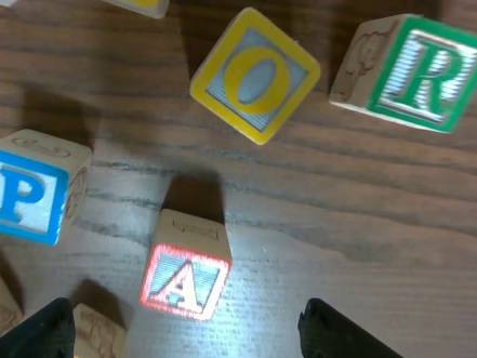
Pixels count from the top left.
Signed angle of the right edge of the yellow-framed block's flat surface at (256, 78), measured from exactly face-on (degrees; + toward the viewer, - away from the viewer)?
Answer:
-9
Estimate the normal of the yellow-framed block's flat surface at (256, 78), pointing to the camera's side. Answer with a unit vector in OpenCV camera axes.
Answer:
(0.11, 0.33, -0.94)
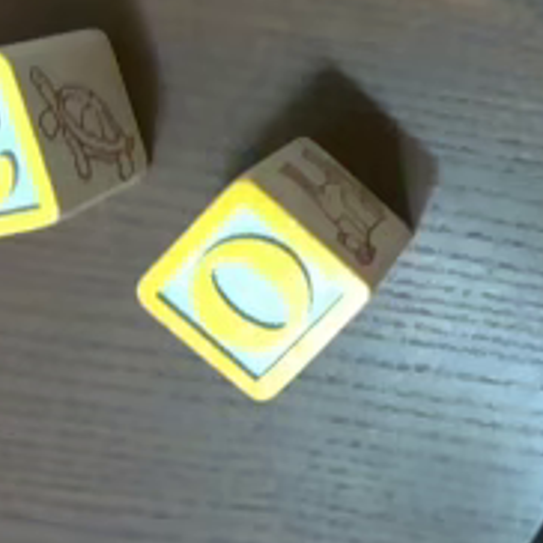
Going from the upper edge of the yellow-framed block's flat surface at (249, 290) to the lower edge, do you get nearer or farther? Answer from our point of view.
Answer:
farther
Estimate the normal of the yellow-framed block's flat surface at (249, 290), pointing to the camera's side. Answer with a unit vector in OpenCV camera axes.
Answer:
(-0.35, 0.35, -0.87)
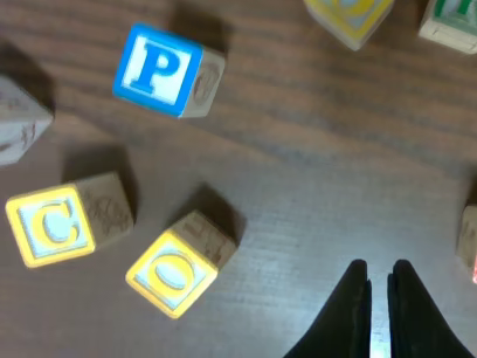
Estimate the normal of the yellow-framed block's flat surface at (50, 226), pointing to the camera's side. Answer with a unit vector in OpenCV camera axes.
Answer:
(-0.27, 0.16, -0.95)
